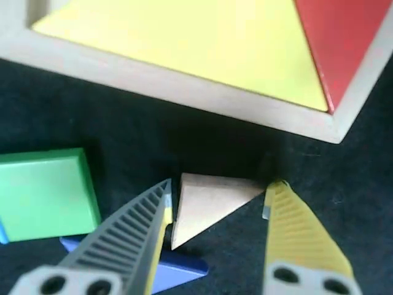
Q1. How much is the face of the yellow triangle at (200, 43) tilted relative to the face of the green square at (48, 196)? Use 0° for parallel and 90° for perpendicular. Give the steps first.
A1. Normal (right, down, forward): (0.08, 0.44, -0.89)
Other normal: (0.09, 0.43, -0.90)
Result: 1°.

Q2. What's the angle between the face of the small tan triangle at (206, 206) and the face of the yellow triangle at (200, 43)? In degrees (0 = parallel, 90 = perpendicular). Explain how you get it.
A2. Normal (right, down, forward): (0.11, 0.47, -0.87)
Other normal: (0.08, 0.44, -0.89)
Result: 3°.

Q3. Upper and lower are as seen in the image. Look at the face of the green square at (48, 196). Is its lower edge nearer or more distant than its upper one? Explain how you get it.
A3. Normal (right, down, forward): (0.09, 0.43, -0.90)
Result: More distant.

